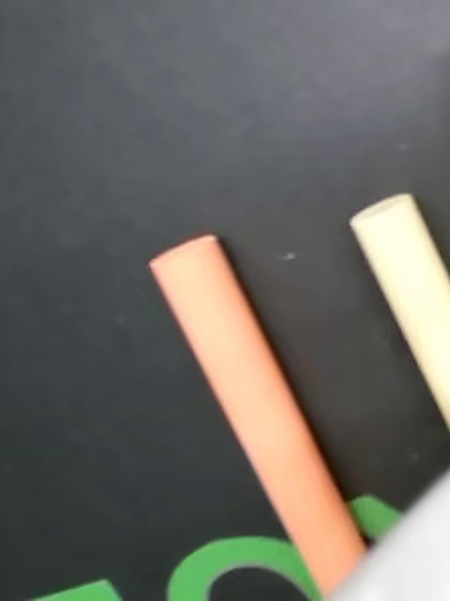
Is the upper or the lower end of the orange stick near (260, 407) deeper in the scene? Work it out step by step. Ends: lower (345, 580); upper (181, 244)
Axis, upper to lower (right, down, forward): [0.42, 0.88, 0.23]
Result: Lower.
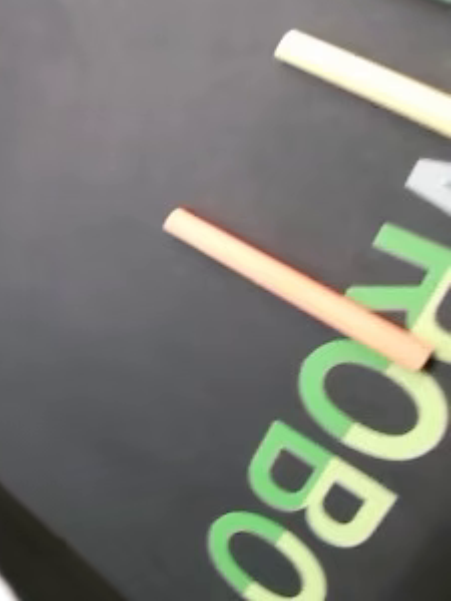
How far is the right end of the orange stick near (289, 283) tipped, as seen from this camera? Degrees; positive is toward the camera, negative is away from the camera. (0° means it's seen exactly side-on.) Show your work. Ends: right (427, 361); left (168, 217)
Axis, left to right (right, down, forward): [0.84, 0.53, -0.13]
Result: 5
